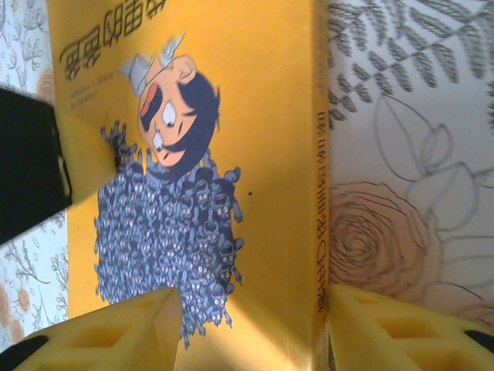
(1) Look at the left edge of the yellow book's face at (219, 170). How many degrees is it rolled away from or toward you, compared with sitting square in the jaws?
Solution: away from me by 33°
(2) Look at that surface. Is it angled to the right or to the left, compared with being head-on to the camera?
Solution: to the left
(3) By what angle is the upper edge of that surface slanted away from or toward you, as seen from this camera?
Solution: toward me by 1°
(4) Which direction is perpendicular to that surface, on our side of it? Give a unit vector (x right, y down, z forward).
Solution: [-0.55, 0.05, -0.83]
